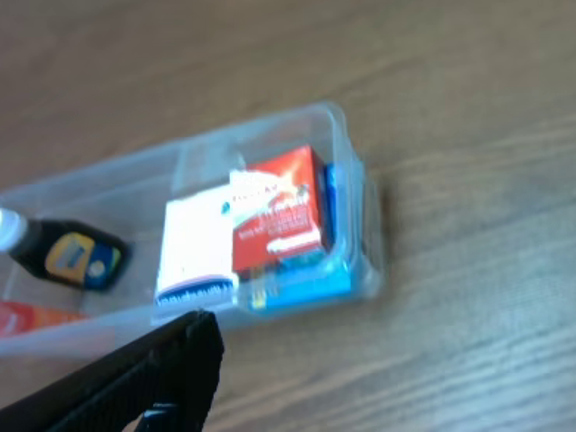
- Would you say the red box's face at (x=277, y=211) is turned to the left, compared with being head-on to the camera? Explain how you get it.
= Normal (right, down, forward): (-0.47, -0.40, -0.79)
Result: yes
